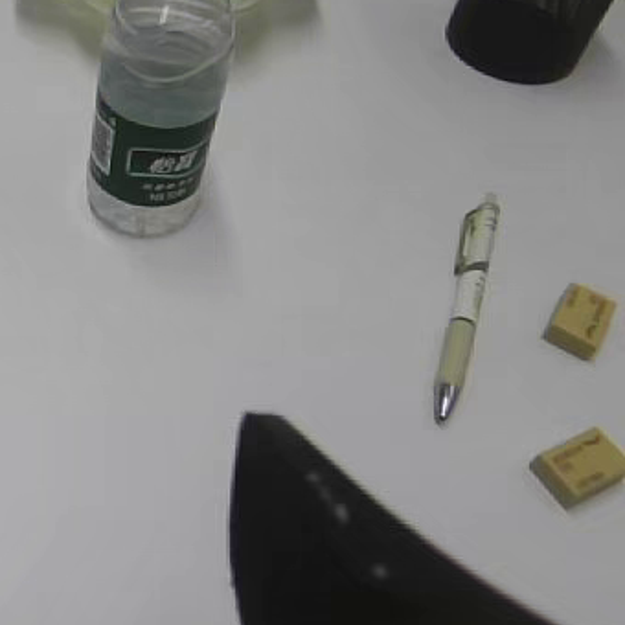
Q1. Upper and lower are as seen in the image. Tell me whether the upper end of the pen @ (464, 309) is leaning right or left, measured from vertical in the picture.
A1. Right.

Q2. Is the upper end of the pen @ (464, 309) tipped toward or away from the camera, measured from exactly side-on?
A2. Away from the camera.

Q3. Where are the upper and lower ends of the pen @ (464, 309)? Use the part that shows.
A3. (485, 193) and (443, 425)

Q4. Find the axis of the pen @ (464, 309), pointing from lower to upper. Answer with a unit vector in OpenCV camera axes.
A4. x=0.23, y=-0.73, z=0.64

